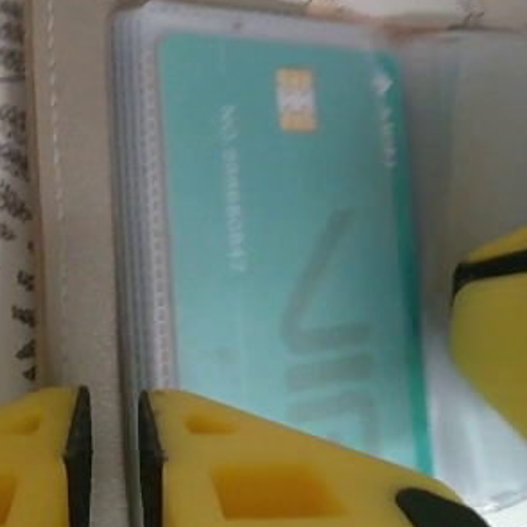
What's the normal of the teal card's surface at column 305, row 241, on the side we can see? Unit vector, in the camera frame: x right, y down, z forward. (0.62, 0.01, -0.78)
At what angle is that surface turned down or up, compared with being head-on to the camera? Up by 2 degrees.
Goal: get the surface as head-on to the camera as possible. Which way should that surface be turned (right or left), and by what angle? Turn it left by 42 degrees.
